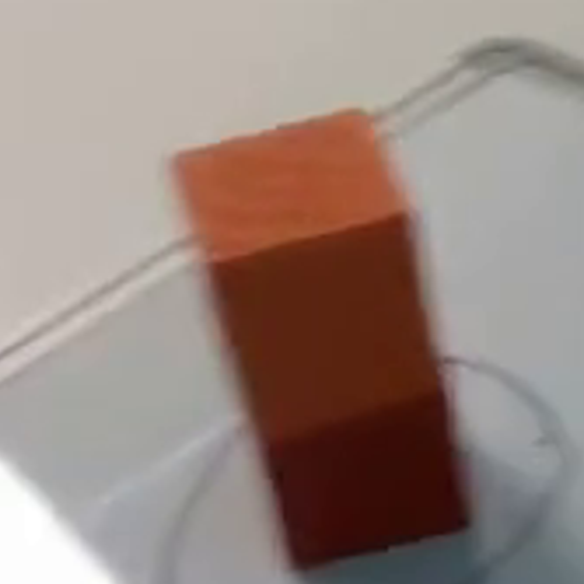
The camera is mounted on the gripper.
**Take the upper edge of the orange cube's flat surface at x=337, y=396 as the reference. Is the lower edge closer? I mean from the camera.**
No

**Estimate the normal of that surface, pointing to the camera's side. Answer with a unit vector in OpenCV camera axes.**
x=0.20, y=0.58, z=-0.79

